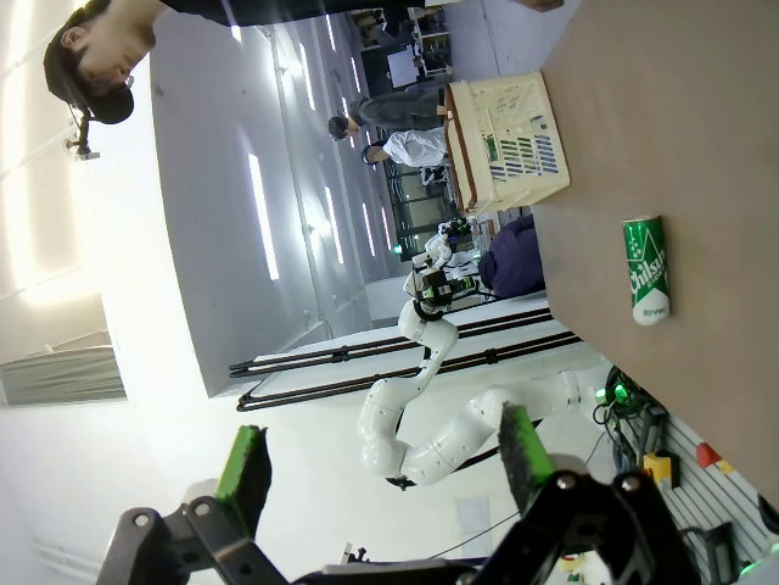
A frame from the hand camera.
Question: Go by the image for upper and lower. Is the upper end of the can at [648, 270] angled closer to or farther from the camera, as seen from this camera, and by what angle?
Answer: 8 degrees closer to the camera

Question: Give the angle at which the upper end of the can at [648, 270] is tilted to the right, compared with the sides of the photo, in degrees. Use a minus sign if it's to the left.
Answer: -7

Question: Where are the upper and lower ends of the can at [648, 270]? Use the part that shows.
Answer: [640, 216] and [653, 323]

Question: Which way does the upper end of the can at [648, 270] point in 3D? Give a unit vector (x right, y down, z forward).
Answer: x=-0.19, y=-0.98, z=-0.09

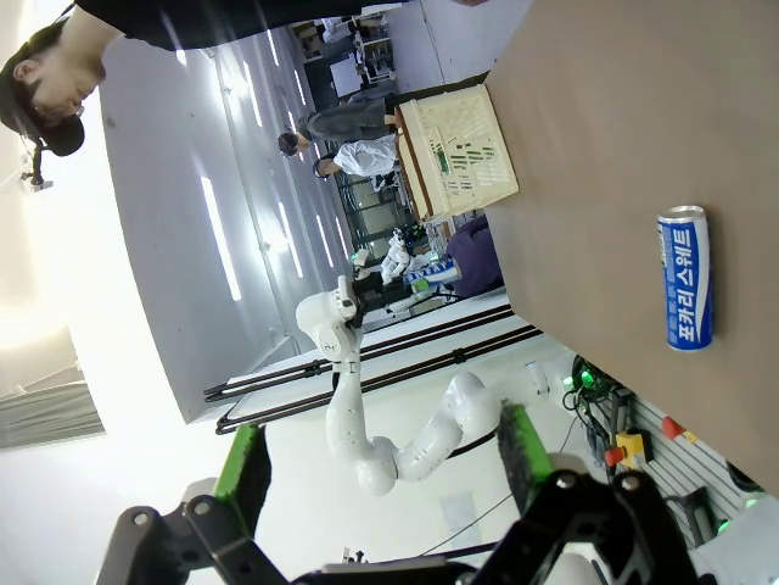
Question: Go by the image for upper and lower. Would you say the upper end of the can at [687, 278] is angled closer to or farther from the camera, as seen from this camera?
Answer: closer to the camera

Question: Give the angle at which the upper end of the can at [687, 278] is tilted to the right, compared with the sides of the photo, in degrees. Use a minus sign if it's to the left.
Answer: -5

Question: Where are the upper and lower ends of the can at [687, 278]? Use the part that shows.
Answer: [678, 206] and [691, 350]

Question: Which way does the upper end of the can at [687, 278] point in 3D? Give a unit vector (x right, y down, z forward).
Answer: x=-0.30, y=-0.92, z=-0.24

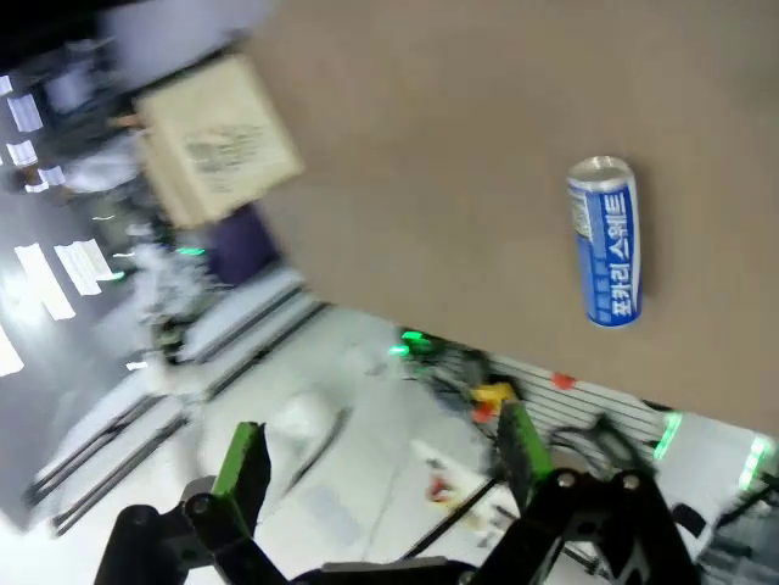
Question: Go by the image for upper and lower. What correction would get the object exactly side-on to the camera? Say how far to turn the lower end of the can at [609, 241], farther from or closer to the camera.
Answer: turn it 30 degrees closer to the camera

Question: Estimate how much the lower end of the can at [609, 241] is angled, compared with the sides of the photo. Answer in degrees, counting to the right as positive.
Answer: 6

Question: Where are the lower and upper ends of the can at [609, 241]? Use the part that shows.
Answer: [614, 327] and [597, 156]

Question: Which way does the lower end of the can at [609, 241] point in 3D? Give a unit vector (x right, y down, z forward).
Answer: x=0.33, y=0.82, z=0.47

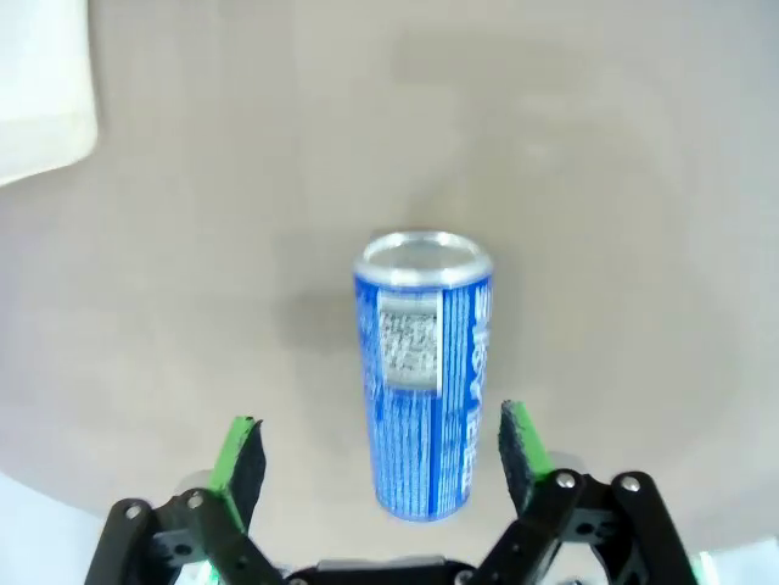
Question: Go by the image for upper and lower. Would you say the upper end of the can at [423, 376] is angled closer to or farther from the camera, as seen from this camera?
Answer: closer to the camera

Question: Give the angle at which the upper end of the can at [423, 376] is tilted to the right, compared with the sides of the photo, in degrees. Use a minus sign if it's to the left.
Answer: -1

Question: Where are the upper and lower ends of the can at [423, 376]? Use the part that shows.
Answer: [420, 231] and [423, 521]

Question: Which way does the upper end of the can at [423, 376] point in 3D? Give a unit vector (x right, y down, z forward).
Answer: x=-0.05, y=-0.92, z=-0.39

